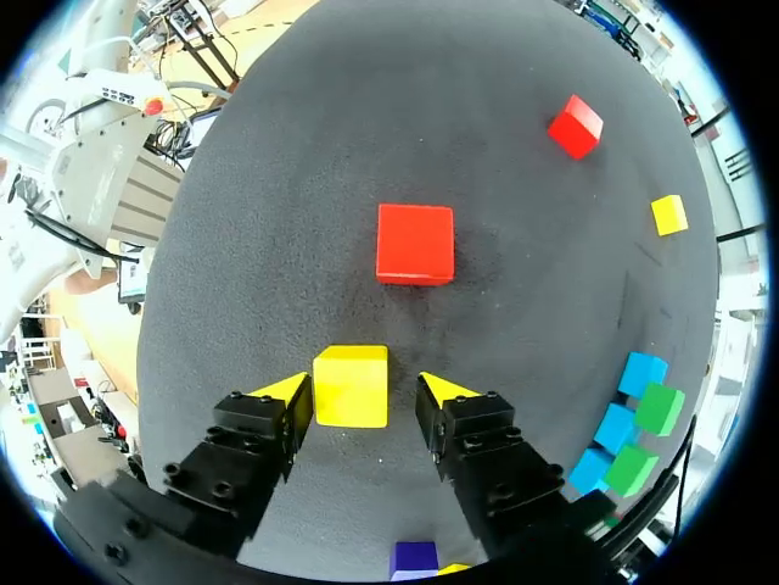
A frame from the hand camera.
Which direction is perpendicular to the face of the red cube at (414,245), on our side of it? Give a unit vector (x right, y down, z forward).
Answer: (-0.01, -0.04, -1.00)
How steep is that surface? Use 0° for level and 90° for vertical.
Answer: 1°
